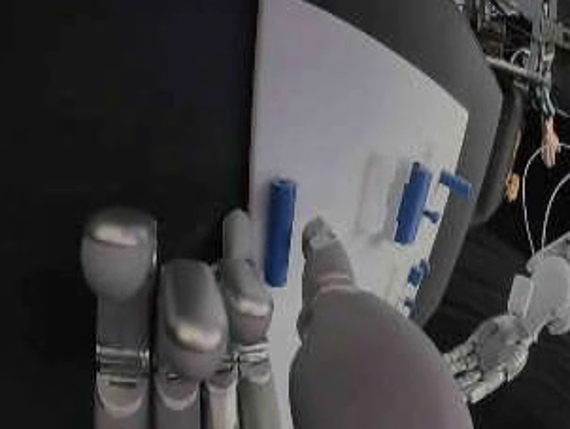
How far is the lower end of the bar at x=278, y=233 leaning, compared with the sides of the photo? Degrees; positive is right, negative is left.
-5

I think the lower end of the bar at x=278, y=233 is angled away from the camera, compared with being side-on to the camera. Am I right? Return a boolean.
True

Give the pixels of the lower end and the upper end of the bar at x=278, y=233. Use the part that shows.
x=273, y=288 and x=283, y=179

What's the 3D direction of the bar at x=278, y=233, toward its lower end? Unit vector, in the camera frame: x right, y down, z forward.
x=-0.11, y=0.93, z=0.35

